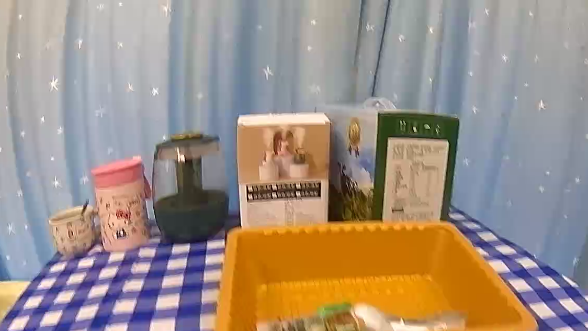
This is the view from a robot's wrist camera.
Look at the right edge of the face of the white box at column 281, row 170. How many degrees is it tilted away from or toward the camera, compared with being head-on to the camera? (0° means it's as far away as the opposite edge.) Away from the camera by 2°
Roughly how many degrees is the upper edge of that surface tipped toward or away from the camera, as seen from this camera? Toward the camera by 11°
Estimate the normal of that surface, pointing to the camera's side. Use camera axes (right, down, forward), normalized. x=0.07, y=0.17, z=-0.98
